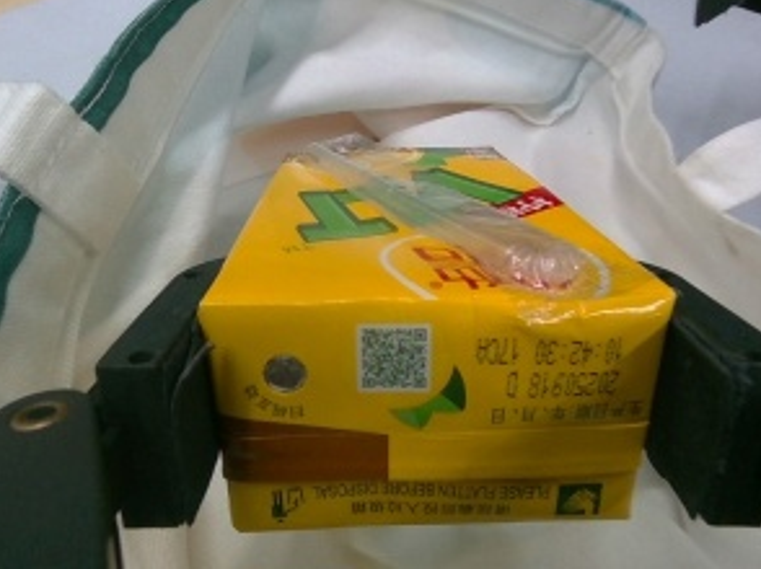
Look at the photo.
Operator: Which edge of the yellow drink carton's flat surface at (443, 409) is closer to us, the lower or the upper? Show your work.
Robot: Normal (right, down, forward): (0.00, 0.41, -0.91)
Result: upper
